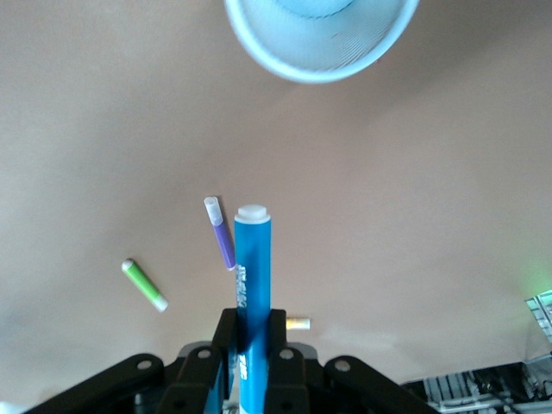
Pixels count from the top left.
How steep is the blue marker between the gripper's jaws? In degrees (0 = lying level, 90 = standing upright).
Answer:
32°.
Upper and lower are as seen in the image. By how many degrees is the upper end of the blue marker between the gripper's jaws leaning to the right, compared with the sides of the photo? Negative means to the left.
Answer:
0
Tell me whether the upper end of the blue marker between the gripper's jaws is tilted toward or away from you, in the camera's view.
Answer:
Toward me.
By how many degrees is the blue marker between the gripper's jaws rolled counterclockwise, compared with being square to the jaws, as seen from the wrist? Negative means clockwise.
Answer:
-2
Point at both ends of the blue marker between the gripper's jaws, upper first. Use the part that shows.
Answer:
(252,205) and (252,413)
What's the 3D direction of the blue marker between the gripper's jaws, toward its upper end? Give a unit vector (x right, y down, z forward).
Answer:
[0.02, -0.97, -0.23]
